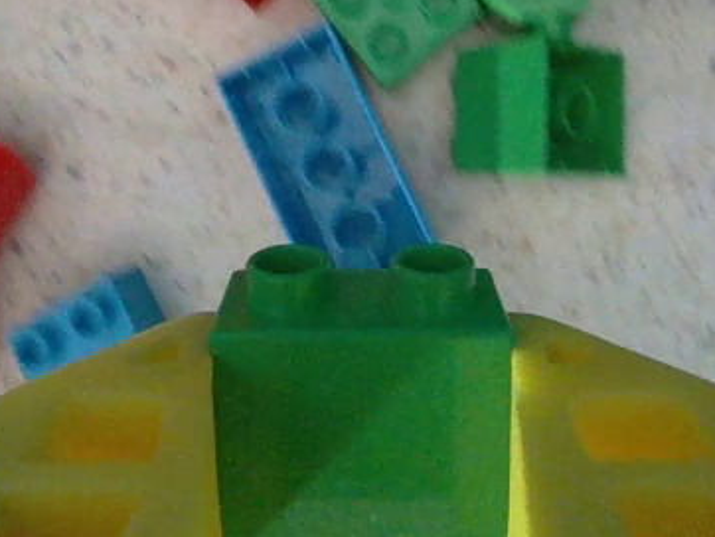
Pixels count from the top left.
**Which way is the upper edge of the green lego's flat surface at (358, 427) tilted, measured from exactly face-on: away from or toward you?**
Toward me.

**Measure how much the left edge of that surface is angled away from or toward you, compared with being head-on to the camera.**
Away from me by 1 degree.

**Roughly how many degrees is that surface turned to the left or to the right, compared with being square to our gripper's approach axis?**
To the left by 1 degree.

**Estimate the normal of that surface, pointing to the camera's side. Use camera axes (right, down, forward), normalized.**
[-0.02, 0.38, -0.92]

